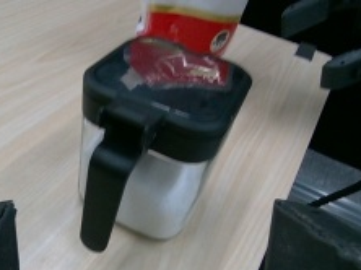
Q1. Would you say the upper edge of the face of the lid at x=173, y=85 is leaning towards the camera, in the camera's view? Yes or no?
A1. No.

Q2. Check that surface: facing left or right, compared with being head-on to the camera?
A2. Right.

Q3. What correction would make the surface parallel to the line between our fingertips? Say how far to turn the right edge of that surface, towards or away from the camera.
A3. Turn it 7 deg towards the camera.

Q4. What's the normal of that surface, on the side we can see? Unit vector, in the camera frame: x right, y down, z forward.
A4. x=0.24, y=-0.74, z=-0.63

